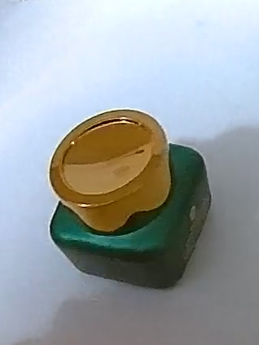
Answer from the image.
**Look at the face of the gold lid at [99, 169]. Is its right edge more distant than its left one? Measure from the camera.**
no

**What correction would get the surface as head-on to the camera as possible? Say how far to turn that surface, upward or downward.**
turn it 35° down

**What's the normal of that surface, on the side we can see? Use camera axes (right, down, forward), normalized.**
[-0.30, -0.54, -0.79]

